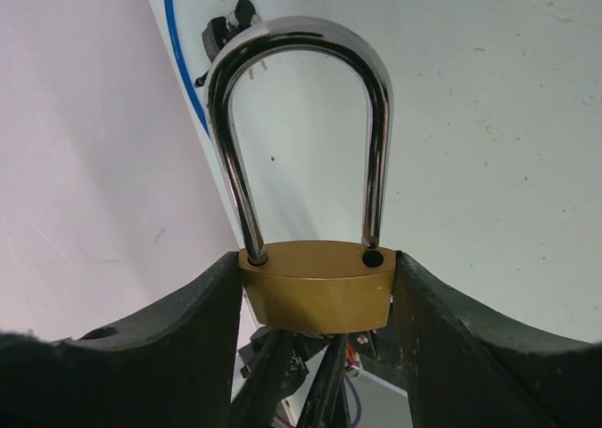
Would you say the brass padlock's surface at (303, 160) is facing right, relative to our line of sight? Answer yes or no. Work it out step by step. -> Normal (right, down, forward): (-0.77, 0.38, -0.51)
Result: No
